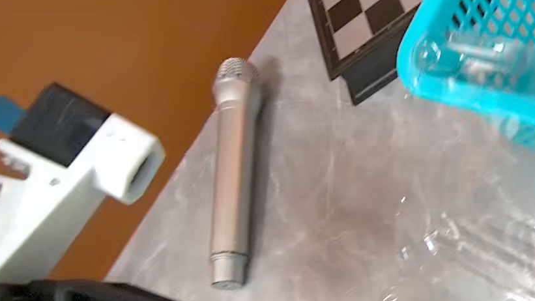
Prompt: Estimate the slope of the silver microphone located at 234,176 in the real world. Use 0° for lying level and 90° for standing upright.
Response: 4°

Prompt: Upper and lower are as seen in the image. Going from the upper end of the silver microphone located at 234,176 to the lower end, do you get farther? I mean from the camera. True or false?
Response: false

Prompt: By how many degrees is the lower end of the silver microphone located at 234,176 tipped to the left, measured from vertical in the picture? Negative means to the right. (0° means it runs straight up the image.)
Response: 3

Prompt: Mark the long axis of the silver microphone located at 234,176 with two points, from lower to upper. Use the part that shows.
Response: 228,288 and 239,58

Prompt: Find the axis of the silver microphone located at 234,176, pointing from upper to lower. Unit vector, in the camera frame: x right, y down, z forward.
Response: (-0.05, 0.85, -0.52)

